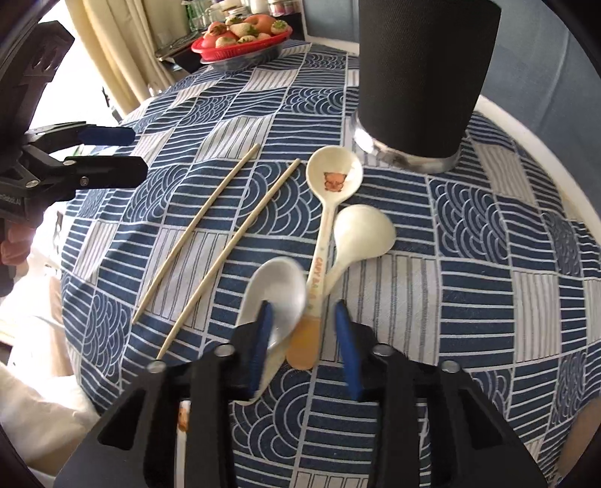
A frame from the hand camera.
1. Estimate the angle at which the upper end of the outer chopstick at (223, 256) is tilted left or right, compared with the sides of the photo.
Right by 35°.
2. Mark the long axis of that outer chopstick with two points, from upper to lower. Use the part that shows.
(299, 159) and (157, 359)
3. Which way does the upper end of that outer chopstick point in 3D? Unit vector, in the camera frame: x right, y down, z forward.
(0.53, -0.80, 0.30)
